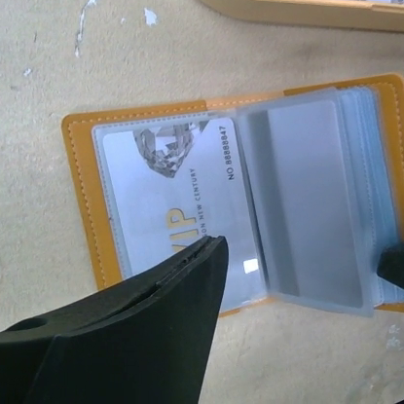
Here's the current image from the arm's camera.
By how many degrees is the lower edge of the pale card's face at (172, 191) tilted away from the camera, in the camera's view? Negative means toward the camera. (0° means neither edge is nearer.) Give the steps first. Normal (right, down, forward): [0.03, 0.16, -0.99]
Result: 8
